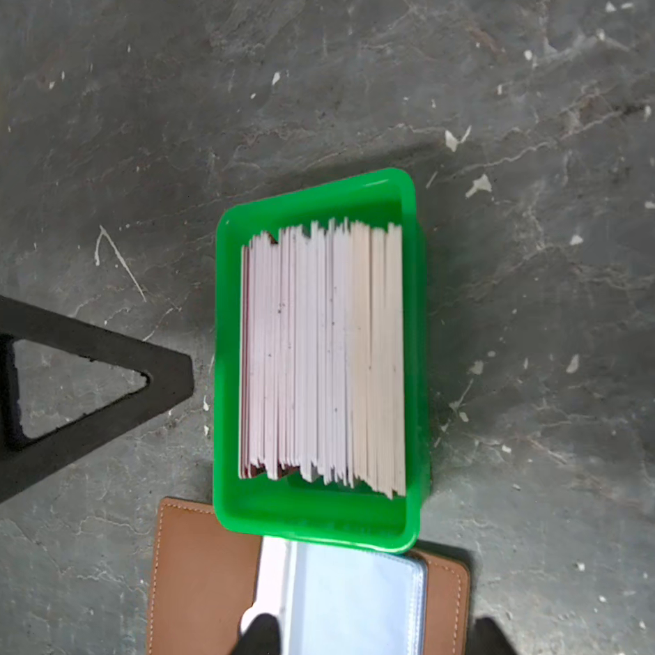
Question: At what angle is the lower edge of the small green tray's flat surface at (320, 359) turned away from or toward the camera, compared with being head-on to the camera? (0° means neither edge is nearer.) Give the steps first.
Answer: Normal (right, down, forward): (-0.53, -0.14, -0.84)
Result: 6° toward

